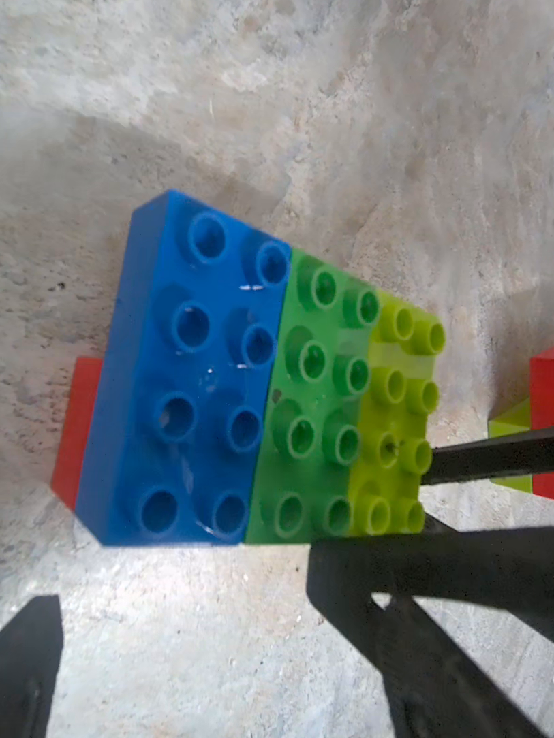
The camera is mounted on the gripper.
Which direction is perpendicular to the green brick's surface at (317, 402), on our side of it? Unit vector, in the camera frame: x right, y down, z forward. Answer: (0.61, 0.09, -0.78)
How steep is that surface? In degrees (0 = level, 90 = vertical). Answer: 3 degrees
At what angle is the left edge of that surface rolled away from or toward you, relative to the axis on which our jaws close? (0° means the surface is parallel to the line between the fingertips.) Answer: toward by 31 degrees
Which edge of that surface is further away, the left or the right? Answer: right
